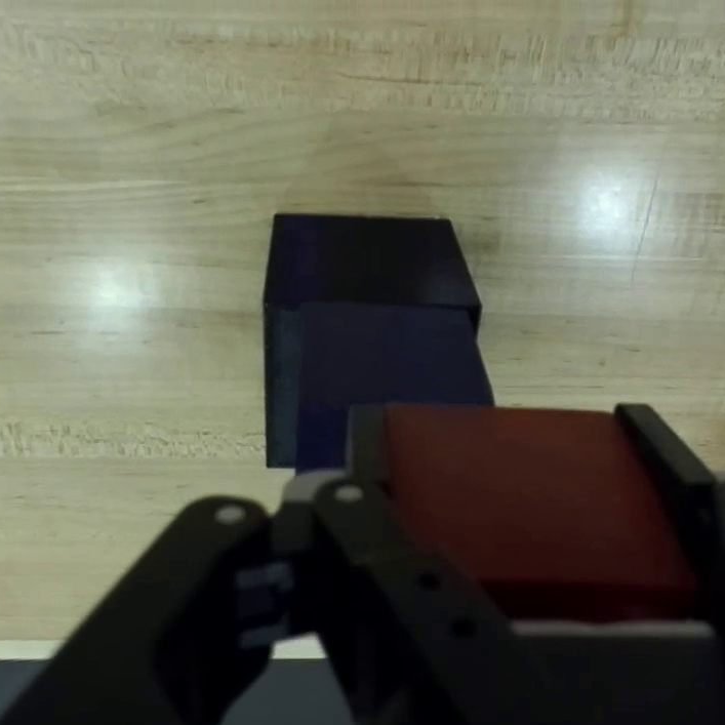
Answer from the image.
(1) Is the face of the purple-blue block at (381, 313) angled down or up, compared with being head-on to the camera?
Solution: up
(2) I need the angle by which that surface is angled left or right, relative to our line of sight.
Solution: 5° right
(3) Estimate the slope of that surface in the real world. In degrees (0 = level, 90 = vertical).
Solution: 90°
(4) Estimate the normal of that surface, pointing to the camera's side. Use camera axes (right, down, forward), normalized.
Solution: [0.03, -0.83, -0.55]
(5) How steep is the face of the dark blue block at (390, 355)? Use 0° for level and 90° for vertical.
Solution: 88°
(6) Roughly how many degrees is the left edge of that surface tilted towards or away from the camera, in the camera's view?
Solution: 3° towards
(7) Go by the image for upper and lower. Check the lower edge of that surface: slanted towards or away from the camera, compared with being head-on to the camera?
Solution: towards
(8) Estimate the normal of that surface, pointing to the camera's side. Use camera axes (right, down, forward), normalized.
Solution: [0.01, -0.81, -0.59]
